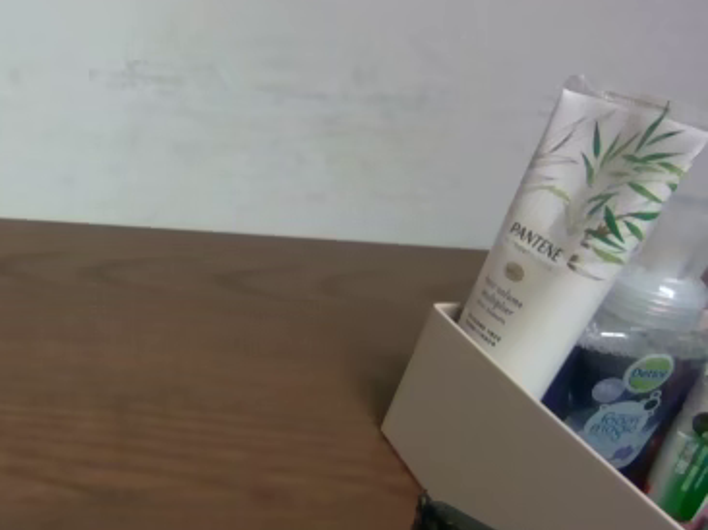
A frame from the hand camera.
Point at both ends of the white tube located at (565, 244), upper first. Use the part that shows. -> (648, 87) and (494, 380)
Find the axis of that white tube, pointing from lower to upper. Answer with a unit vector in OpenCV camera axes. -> [0.30, -0.91, -0.29]
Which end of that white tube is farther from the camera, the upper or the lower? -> the lower end
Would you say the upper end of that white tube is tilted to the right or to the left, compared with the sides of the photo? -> to the right
